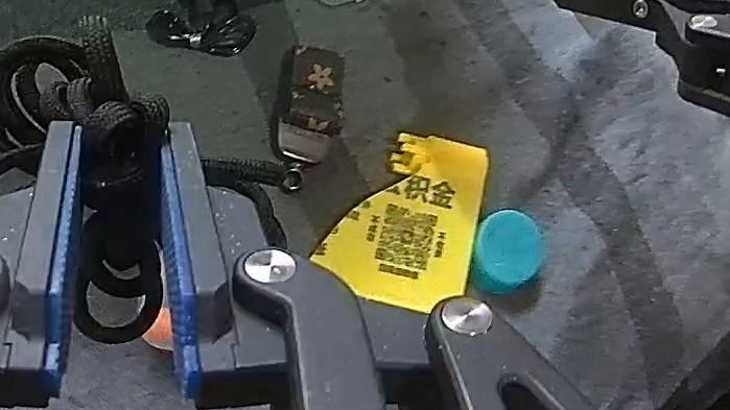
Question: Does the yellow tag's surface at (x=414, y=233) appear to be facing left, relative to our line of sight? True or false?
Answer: false

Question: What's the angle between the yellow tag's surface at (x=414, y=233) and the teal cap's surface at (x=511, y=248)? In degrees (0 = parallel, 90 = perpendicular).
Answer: 8 degrees

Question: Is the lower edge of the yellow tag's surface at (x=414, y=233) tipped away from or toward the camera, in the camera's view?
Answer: toward the camera

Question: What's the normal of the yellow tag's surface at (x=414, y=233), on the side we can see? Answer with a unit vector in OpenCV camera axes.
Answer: (0.31, -0.21, -0.93)

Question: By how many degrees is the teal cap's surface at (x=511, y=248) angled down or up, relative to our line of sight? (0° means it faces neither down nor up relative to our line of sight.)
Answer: 20 degrees up

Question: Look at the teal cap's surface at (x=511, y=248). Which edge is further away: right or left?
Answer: the right edge

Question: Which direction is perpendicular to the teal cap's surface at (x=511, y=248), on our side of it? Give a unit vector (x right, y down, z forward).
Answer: (0.30, -0.35, -0.89)

